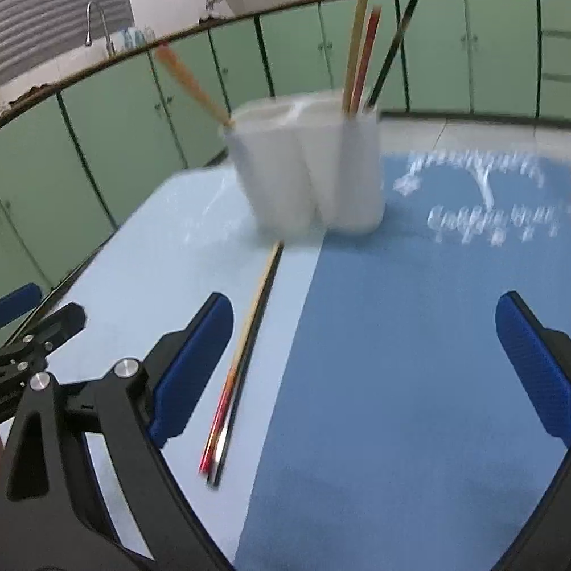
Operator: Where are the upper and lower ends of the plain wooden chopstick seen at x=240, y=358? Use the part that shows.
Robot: x=281, y=241 and x=205, y=474
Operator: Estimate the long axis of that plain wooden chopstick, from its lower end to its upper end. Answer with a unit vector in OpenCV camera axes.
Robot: [0.23, -0.72, 0.65]
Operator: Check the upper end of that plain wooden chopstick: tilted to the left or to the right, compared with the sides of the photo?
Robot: To the right
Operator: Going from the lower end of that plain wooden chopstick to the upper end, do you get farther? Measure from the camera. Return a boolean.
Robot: True
